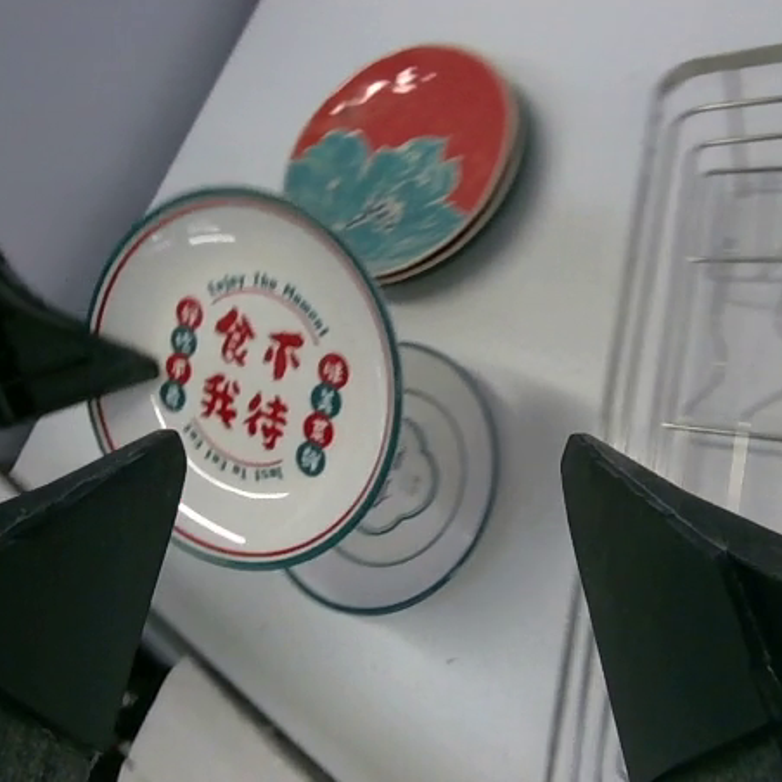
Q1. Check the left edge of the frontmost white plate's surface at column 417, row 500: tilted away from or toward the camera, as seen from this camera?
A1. away

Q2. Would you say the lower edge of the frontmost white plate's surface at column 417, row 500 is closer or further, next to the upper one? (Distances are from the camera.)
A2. closer

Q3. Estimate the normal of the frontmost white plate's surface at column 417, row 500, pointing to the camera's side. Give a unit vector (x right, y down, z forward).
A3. [-0.51, -0.30, -0.81]

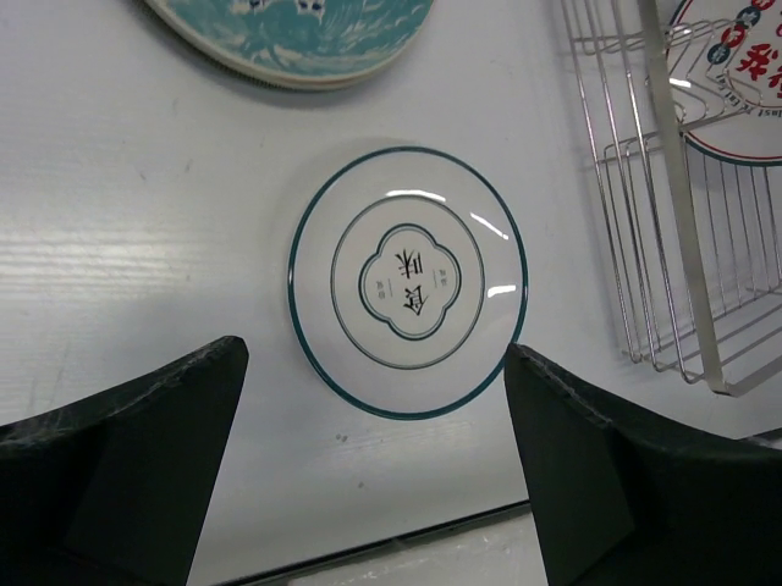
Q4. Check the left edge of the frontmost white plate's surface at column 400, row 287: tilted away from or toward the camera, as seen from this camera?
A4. toward

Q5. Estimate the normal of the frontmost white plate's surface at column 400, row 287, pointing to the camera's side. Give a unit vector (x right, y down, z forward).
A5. [0.43, -0.01, -0.90]

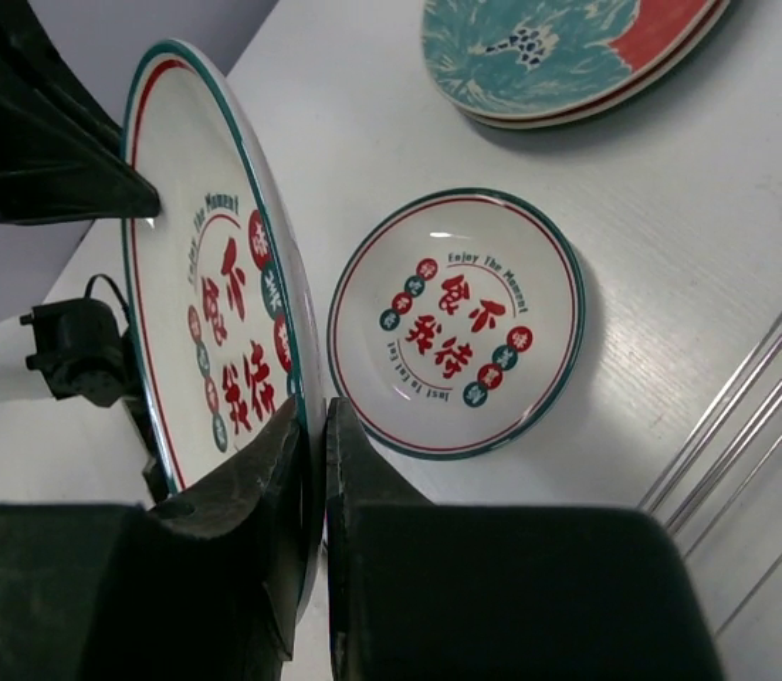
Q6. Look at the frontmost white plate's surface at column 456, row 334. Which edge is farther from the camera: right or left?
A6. left

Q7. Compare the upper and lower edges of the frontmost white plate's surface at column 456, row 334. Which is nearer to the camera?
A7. lower

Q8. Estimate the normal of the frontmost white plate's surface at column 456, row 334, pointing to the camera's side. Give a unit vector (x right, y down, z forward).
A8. [-0.53, -0.17, -0.83]

